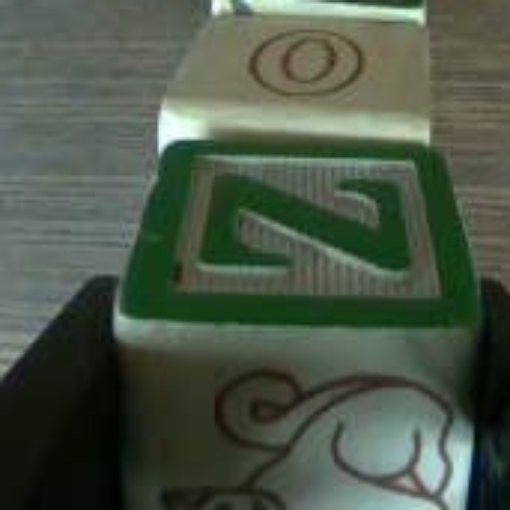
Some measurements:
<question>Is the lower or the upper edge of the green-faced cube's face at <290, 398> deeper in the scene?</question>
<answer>The lower edge.</answer>
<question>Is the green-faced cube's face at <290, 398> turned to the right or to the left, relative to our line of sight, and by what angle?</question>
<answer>To the left by 3°.</answer>
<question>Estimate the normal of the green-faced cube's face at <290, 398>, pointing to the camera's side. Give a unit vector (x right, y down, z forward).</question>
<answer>x=-0.07, y=0.53, z=-0.84</answer>
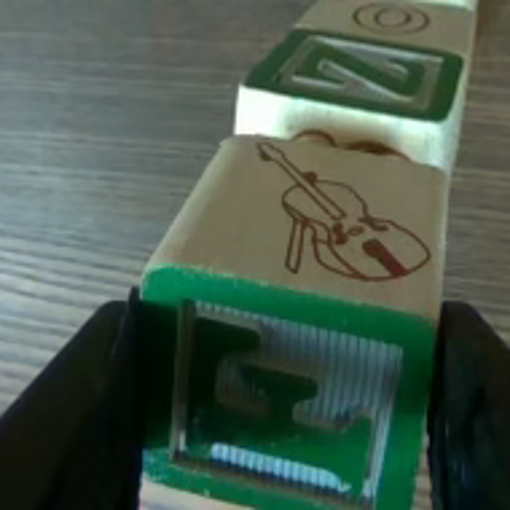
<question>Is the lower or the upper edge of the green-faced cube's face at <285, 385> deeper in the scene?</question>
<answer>The lower edge.</answer>
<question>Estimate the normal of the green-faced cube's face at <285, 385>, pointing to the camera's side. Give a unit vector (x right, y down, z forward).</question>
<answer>x=-0.26, y=0.38, z=-0.89</answer>
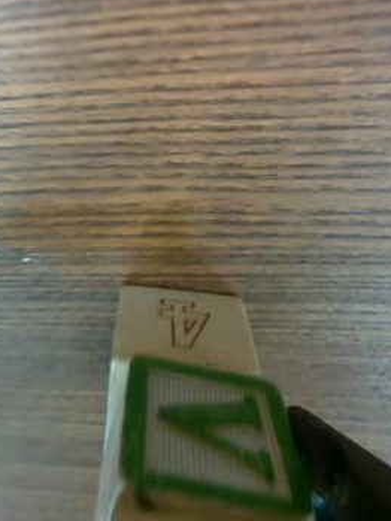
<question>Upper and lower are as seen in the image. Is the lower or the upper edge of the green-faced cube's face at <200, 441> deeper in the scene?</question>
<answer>The upper edge.</answer>
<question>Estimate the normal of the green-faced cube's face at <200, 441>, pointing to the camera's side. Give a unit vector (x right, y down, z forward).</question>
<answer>x=0.16, y=-0.86, z=-0.49</answer>
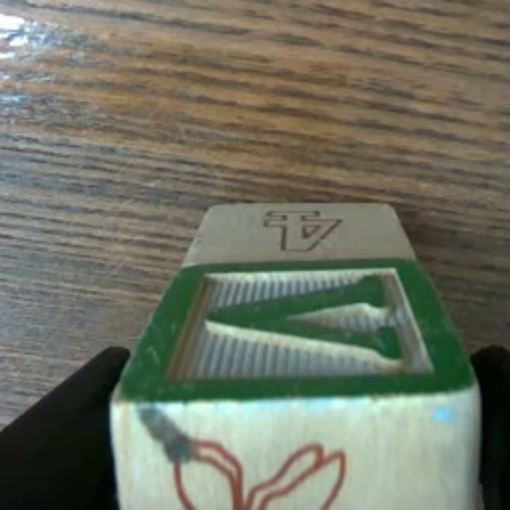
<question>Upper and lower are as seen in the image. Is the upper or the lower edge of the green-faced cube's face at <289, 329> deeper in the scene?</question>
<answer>The upper edge.</answer>
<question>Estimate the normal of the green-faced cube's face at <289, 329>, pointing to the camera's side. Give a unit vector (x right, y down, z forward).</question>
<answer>x=-0.06, y=-0.87, z=-0.48</answer>
